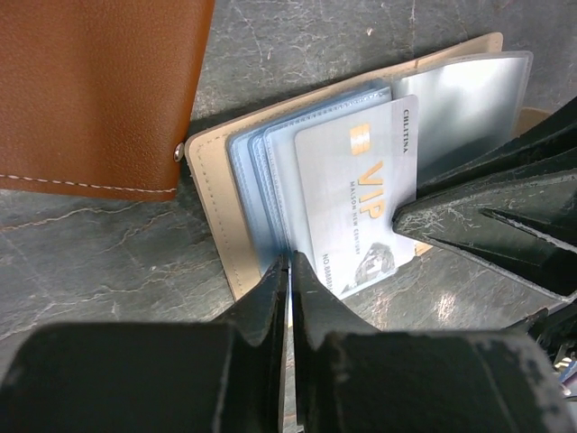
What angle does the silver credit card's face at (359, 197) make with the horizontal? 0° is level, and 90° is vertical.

5°

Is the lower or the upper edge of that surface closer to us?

upper

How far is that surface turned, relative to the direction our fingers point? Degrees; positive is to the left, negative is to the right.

-27

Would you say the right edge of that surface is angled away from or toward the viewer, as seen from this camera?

away

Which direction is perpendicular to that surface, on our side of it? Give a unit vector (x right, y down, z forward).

x=0.42, y=0.42, z=-0.80

